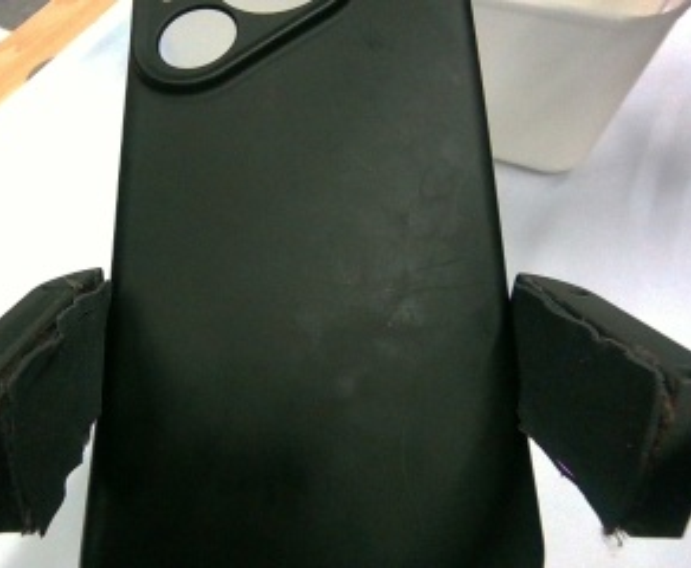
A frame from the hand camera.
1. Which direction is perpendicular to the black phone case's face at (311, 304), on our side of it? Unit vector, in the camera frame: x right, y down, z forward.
(0.06, -0.26, -0.96)
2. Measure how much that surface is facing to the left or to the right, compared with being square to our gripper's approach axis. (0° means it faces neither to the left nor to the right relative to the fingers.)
7° left
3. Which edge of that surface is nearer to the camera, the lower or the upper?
lower
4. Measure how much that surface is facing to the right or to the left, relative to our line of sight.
0°
